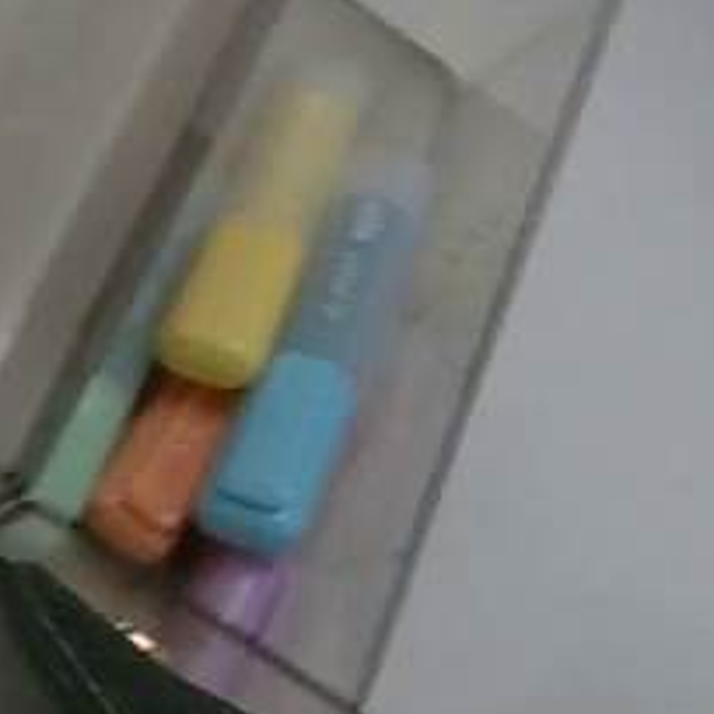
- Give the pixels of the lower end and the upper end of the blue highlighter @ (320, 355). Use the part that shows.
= (237, 546) and (407, 154)
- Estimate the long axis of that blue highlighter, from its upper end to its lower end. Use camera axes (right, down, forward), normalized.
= x=-0.27, y=0.72, z=-0.64
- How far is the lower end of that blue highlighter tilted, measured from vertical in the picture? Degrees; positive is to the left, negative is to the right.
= 23
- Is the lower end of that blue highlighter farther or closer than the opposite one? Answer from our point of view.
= Closer
